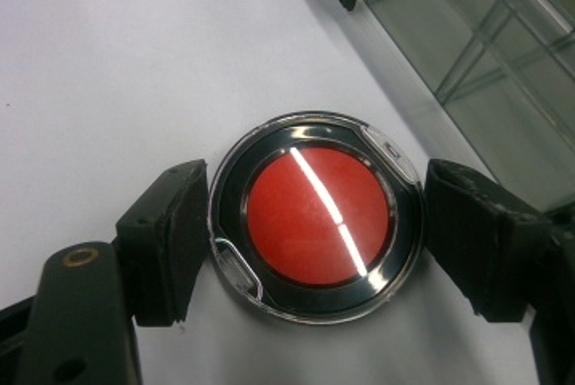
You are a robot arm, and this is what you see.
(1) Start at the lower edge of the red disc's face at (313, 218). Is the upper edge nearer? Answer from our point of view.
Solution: nope
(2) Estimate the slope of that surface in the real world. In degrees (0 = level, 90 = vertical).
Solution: 3°
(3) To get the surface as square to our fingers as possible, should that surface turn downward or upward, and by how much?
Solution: turn it 34° downward
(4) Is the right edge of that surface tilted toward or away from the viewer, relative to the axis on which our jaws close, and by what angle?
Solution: 1° toward the viewer
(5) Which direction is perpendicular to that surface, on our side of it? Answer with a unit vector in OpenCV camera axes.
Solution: x=-0.02, y=-0.27, z=-0.96
